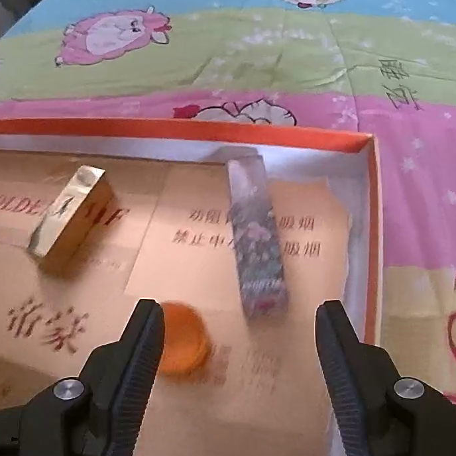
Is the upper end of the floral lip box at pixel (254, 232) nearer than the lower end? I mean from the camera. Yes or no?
no

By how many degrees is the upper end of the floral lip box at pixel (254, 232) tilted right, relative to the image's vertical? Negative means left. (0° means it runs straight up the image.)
-7

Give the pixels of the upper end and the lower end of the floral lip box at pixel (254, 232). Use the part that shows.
(244, 149) and (264, 315)

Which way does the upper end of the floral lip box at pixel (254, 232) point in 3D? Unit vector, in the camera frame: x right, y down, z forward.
(-0.06, -0.81, 0.58)

